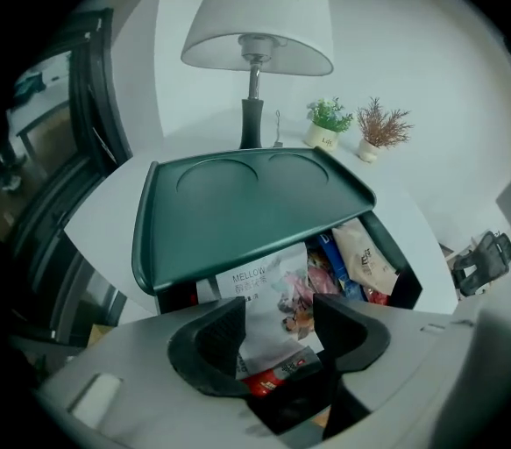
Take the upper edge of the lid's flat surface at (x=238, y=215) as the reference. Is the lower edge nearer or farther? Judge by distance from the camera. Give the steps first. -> Normal (right, down, forward): x=0.06, y=-0.57, z=-0.82
Result: nearer
